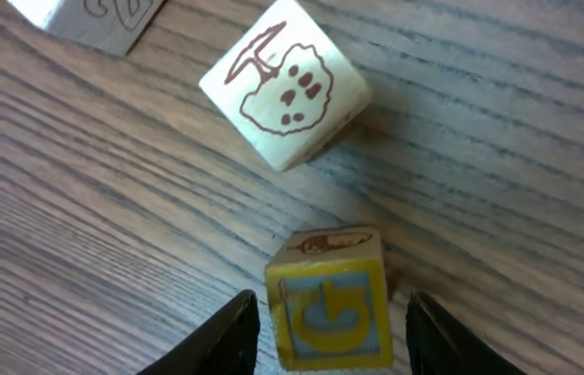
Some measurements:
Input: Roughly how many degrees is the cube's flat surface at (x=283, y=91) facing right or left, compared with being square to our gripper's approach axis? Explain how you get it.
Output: Normal (right, down, forward): x=-0.21, y=0.15, z=-0.97
Fingers: x=0.11, y=-0.42, z=0.90
Result: 6 deg left
